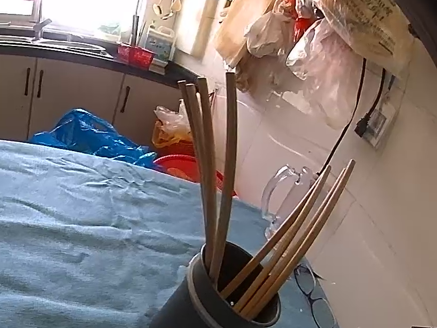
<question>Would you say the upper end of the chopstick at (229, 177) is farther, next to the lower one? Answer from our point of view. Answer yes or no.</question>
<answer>no</answer>
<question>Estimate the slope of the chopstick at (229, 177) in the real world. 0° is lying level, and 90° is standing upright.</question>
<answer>68°</answer>
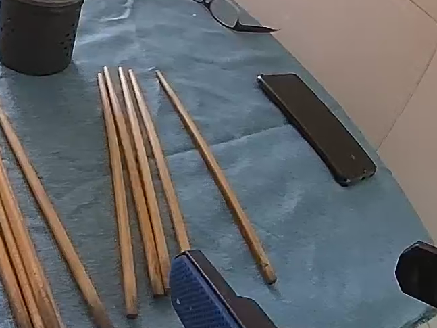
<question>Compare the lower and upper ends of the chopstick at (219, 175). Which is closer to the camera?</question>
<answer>lower</answer>
